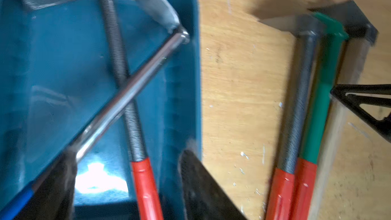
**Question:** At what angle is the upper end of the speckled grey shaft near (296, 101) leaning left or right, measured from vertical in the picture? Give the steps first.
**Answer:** Ends: upper (306, 33); lower (286, 172)
Result: Right by 8 deg.

